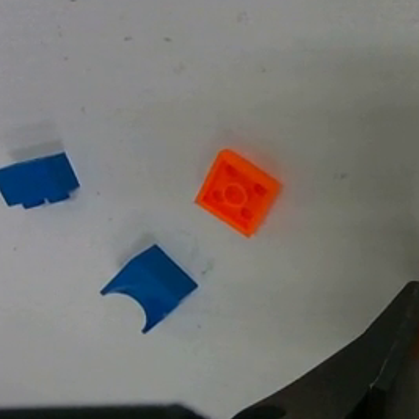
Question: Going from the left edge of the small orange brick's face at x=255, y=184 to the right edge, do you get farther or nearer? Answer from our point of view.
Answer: Nearer.

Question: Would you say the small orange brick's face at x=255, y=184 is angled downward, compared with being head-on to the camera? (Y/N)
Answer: Y

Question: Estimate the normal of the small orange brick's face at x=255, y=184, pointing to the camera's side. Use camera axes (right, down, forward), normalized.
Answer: x=-0.47, y=0.30, z=-0.83

